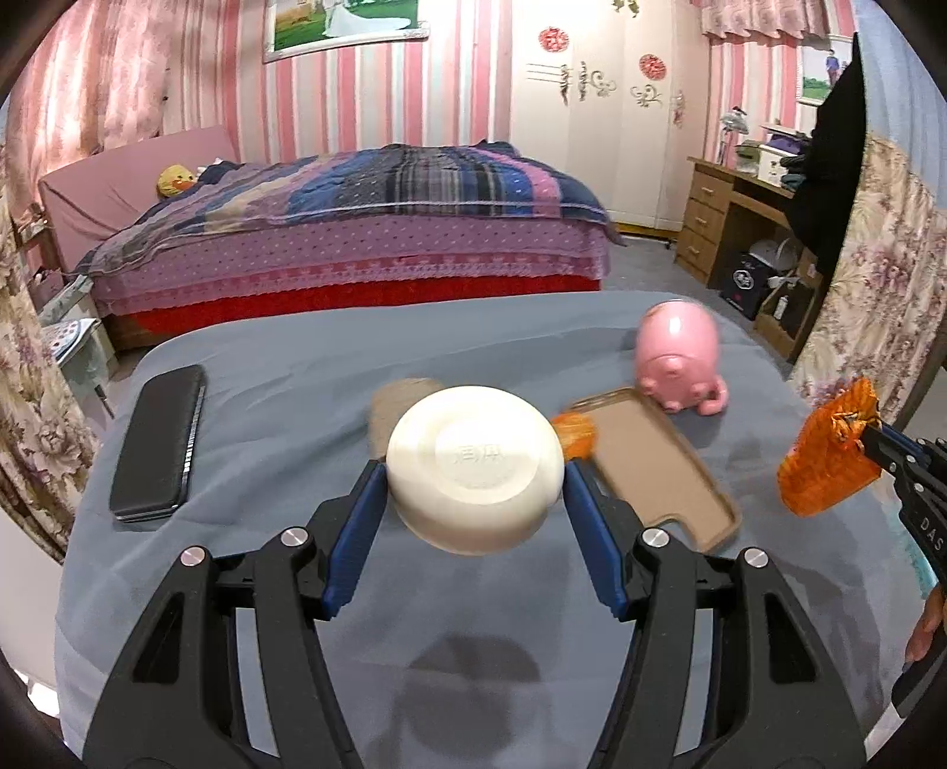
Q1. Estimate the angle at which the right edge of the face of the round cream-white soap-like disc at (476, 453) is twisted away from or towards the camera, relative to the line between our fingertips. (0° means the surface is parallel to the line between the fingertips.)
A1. away by 3 degrees

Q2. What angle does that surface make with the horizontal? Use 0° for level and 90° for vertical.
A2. 11 degrees

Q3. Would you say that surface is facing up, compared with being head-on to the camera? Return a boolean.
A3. true

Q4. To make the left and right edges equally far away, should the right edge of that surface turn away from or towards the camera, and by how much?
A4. turn it towards the camera by 4 degrees

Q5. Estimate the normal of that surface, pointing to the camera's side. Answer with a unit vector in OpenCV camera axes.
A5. [0.06, -0.60, -0.80]

